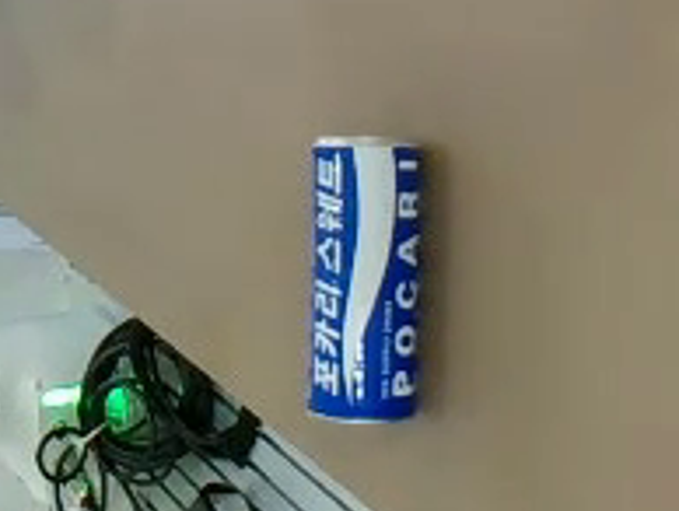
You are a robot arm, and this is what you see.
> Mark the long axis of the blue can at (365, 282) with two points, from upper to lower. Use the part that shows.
(365, 141) and (363, 422)
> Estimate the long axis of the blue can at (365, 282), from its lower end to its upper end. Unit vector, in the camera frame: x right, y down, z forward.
[0.00, -1.00, -0.06]
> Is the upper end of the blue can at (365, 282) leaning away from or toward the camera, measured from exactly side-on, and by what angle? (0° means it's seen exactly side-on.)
4 degrees toward the camera.
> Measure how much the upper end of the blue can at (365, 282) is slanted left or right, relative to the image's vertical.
1 degree right.
